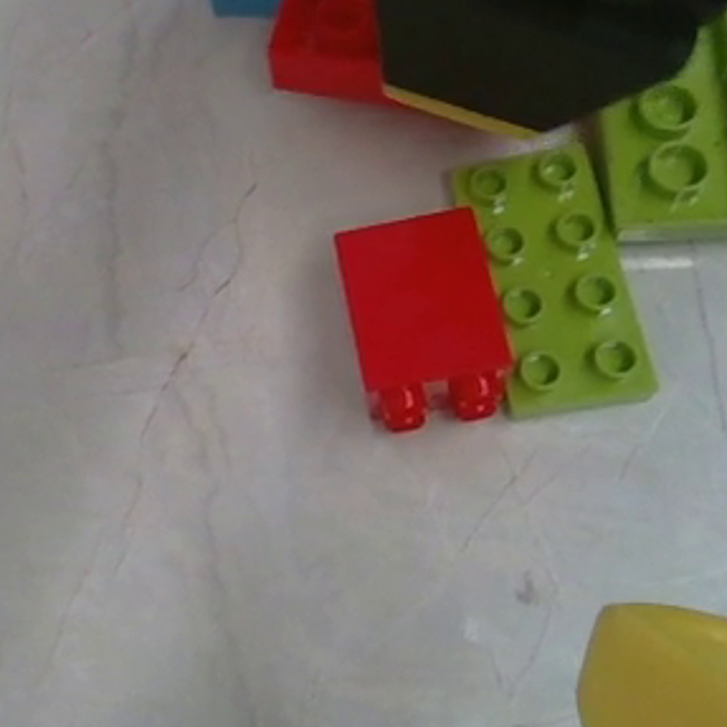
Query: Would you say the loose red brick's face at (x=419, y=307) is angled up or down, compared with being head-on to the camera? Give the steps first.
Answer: Normal (right, down, forward): [-0.01, -0.24, -0.97]
Result: up
